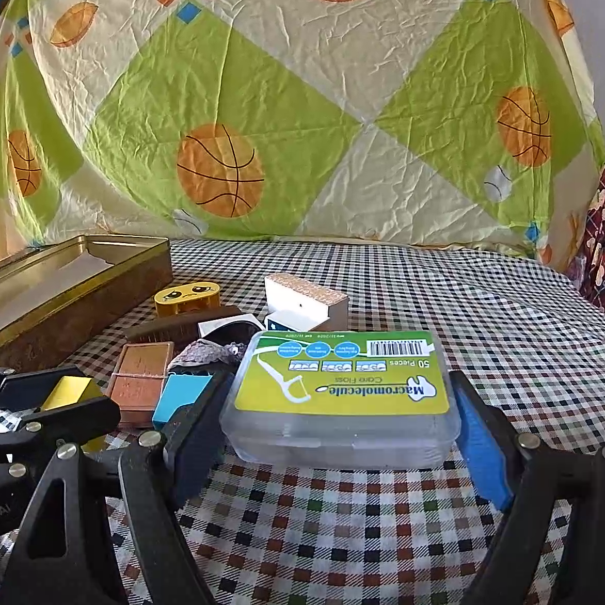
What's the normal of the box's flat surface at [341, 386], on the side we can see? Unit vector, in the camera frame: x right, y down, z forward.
[-0.11, -0.83, -0.54]
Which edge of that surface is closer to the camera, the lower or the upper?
lower
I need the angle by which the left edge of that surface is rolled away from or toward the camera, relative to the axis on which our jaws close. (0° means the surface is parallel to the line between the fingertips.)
away by 3 degrees
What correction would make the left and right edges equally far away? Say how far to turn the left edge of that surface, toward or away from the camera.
turn it toward the camera by 3 degrees
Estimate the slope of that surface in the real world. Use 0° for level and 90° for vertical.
10 degrees
